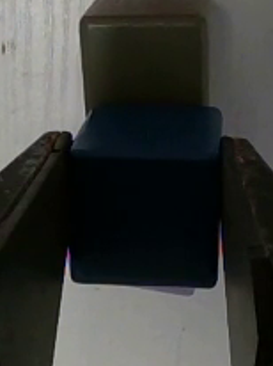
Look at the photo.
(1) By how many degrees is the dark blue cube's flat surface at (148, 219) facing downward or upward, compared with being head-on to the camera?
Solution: 29 deg down.
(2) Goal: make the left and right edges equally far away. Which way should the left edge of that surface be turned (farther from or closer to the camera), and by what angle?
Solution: Turn it 6 deg closer to the camera.
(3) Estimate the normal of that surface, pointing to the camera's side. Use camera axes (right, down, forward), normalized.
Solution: x=-0.11, y=0.44, z=-0.89
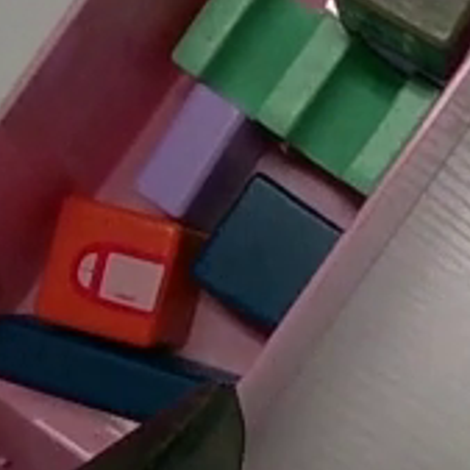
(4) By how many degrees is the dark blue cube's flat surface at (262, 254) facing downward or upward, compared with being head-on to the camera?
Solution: 4 deg up.
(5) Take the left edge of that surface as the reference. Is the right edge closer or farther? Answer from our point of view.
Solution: Closer.
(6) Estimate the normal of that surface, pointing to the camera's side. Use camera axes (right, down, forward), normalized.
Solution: x=-0.19, y=-0.08, z=-0.98
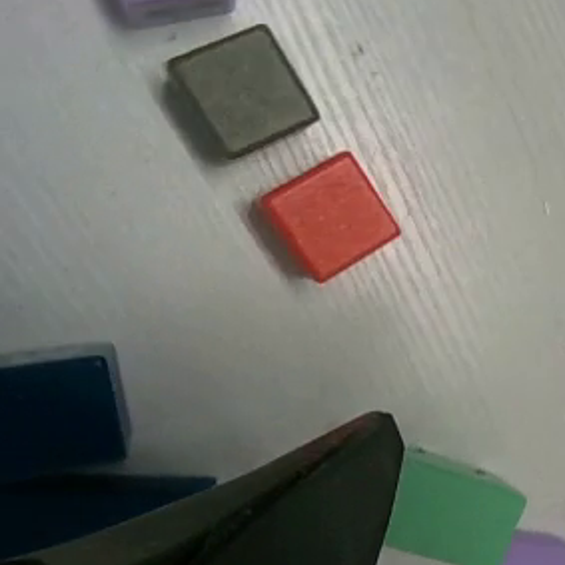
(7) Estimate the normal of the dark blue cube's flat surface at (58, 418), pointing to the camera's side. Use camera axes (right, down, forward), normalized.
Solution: x=0.09, y=0.05, z=-0.99
